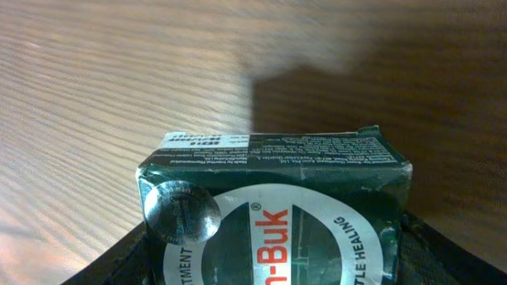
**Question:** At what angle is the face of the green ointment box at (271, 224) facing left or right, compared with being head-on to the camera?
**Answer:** 0°

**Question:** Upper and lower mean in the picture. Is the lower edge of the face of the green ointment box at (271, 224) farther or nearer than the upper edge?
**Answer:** farther

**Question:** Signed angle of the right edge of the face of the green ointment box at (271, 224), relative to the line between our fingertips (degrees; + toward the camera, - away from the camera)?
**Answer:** 1

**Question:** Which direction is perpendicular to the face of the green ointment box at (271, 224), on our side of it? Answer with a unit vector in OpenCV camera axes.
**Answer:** (-0.05, 0.33, -0.94)

